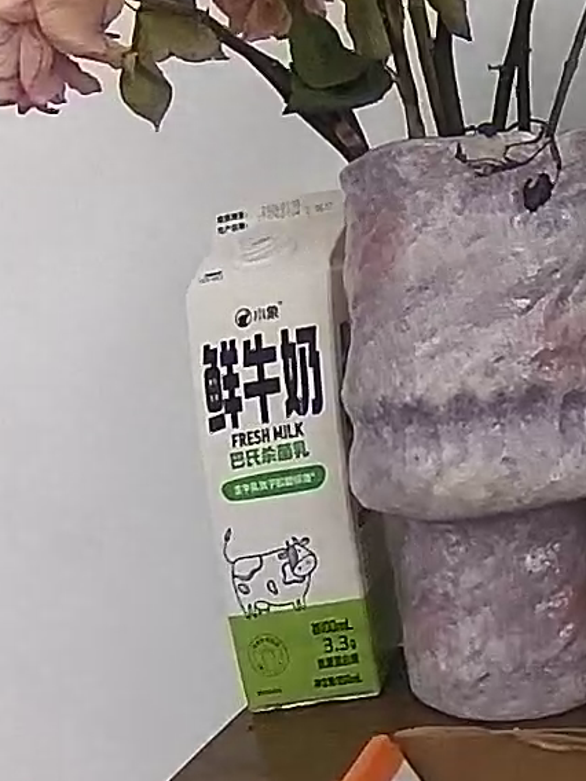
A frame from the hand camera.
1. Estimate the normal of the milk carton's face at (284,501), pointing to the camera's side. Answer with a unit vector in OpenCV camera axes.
(-0.30, 0.11, -0.95)
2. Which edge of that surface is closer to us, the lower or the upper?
upper
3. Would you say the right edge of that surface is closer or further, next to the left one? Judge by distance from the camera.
closer
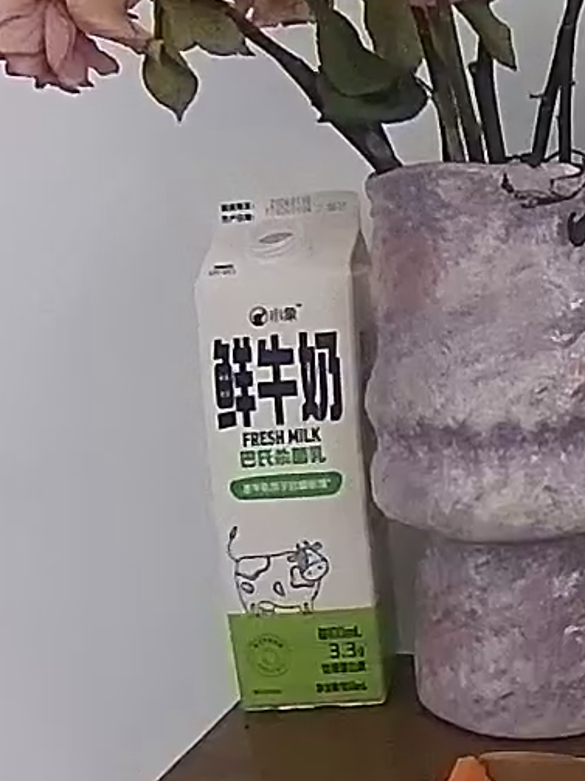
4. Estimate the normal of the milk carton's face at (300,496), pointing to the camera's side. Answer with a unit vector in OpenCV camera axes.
(-0.22, 0.15, -0.97)
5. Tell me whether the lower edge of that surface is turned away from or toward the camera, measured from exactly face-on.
away
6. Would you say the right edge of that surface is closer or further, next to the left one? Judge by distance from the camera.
closer
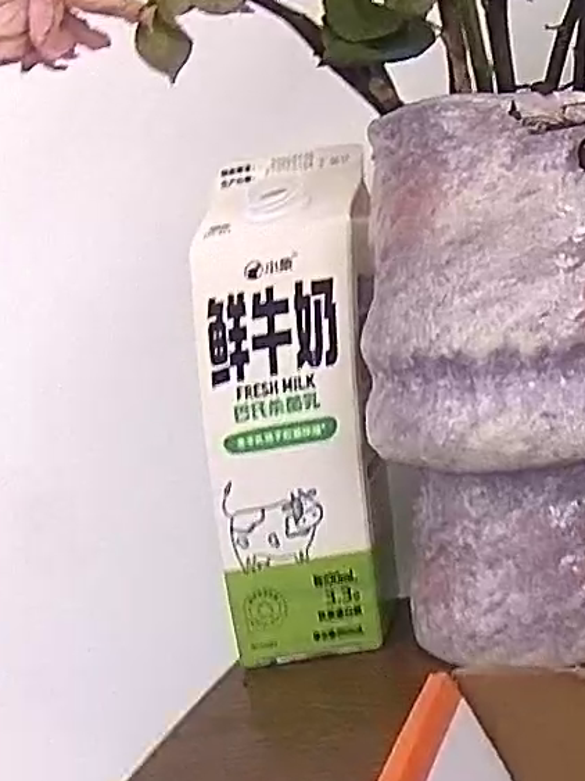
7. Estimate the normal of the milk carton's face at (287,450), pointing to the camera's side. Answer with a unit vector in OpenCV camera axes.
(-0.22, 0.15, -0.96)
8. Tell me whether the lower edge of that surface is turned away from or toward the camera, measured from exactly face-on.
away
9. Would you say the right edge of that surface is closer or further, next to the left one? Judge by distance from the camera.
closer
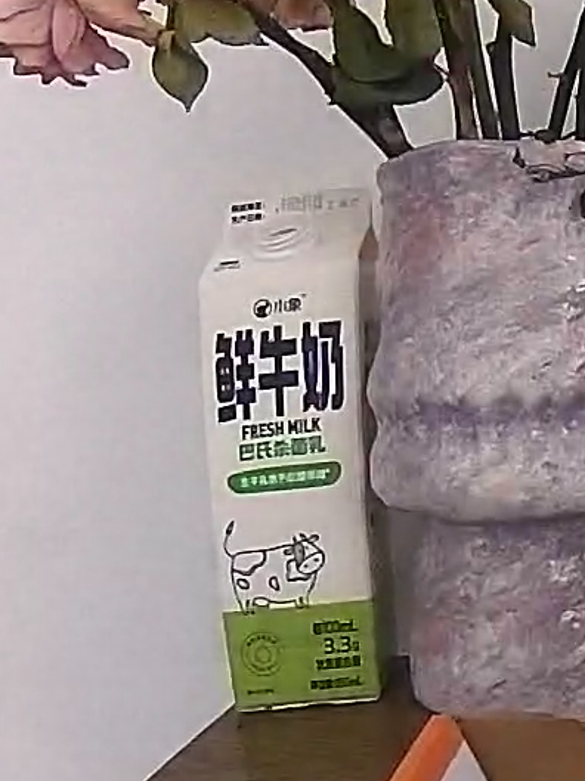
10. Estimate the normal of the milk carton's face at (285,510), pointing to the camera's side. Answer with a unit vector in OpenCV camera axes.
(-0.23, 0.09, -0.97)
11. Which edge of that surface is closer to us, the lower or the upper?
upper
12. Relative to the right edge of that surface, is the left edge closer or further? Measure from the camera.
further
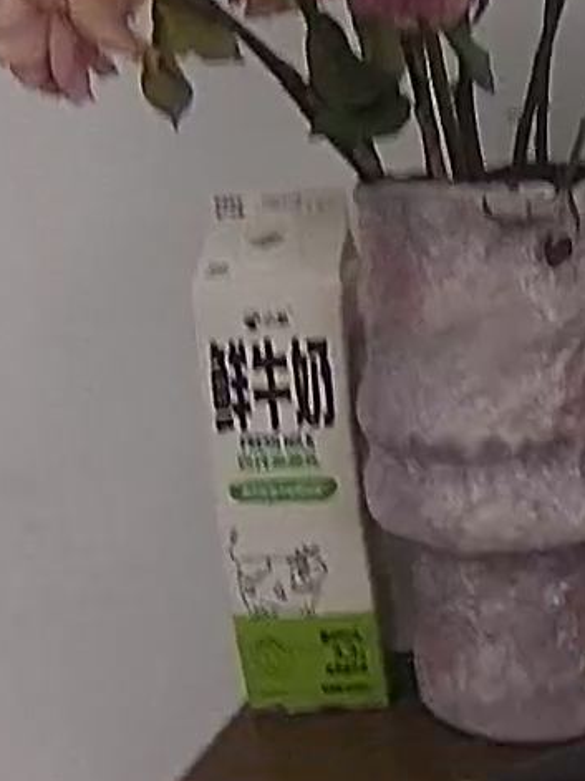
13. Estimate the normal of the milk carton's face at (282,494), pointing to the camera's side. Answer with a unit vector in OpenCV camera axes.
(-0.19, 0.21, -0.96)
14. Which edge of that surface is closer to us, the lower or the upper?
upper
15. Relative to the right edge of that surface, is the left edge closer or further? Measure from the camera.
further
